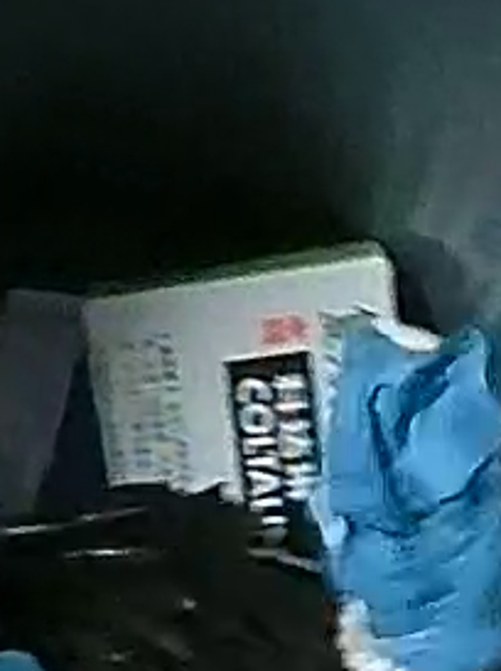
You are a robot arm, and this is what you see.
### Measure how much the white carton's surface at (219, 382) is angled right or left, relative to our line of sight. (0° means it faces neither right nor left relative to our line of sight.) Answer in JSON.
{"direction": "left", "degrees": 6}

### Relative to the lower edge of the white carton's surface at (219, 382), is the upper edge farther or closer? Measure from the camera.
closer

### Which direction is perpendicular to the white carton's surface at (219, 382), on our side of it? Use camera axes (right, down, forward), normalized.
x=-0.08, y=0.15, z=-0.99

